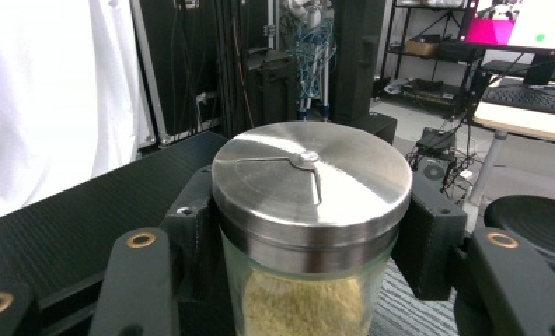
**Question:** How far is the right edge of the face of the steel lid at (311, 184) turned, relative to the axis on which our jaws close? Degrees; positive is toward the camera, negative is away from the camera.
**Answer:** 0

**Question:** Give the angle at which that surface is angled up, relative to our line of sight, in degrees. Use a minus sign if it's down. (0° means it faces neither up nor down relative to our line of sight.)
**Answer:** 53

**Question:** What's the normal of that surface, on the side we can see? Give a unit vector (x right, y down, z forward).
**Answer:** x=0.02, y=-0.83, z=-0.56

